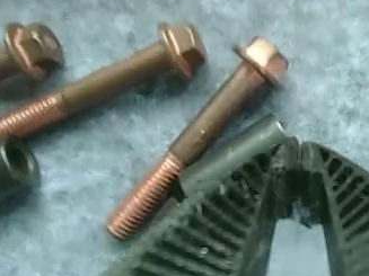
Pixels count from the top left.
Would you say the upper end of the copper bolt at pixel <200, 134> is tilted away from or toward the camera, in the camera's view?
Toward.
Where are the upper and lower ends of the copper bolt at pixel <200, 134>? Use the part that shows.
<277, 47> and <112, 234>
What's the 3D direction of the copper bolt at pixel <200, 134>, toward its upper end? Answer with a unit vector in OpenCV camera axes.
[0.63, -0.75, -0.20]
